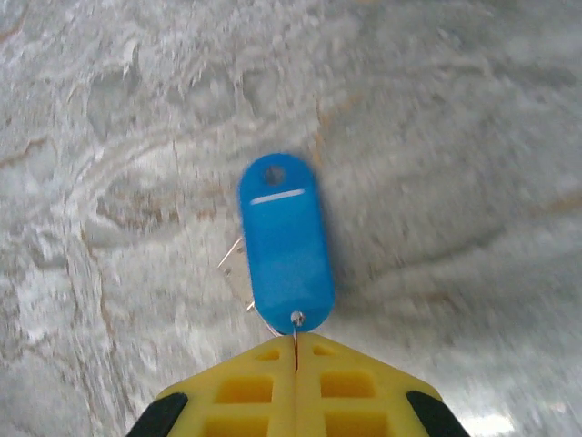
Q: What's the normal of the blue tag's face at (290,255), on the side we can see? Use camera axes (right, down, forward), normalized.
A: [-0.17, 0.04, -0.98]
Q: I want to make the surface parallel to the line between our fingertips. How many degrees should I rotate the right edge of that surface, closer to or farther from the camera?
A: Turn it 9 degrees farther from the camera
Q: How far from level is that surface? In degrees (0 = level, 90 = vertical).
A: 18 degrees
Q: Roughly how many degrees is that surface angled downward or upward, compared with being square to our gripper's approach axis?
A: 23 degrees upward
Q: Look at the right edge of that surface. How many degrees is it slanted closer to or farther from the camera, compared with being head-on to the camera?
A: 10 degrees closer to the camera
